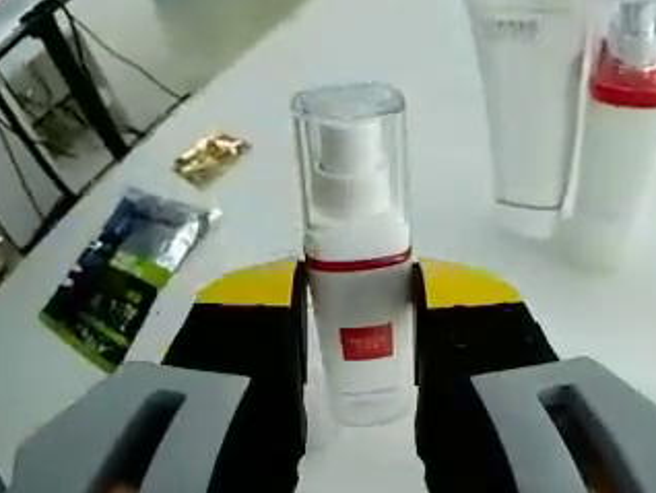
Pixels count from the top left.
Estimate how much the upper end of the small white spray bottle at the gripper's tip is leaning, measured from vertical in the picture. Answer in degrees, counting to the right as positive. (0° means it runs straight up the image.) -6
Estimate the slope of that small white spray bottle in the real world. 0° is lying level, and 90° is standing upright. 67 degrees.
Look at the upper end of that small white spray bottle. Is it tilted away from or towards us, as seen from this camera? Towards.
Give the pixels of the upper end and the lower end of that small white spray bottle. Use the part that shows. (340, 87) and (378, 423)
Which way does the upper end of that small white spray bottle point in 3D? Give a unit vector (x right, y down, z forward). (-0.11, -0.84, -0.53)
